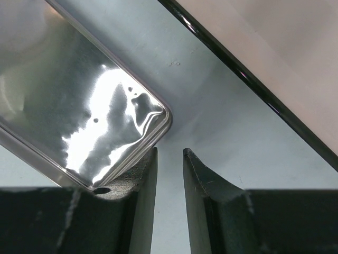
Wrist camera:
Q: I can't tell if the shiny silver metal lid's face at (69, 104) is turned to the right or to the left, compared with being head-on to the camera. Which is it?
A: left
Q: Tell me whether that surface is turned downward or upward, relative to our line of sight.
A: down
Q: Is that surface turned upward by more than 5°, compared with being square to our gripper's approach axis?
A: yep
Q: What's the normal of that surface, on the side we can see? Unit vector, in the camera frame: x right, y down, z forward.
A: [-0.14, 0.39, -0.91]
